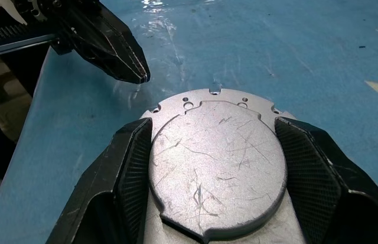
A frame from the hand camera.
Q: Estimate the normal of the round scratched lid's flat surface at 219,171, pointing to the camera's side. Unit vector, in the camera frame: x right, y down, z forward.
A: [-0.05, -0.66, -0.75]
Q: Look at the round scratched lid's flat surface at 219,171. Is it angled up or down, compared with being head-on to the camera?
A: up
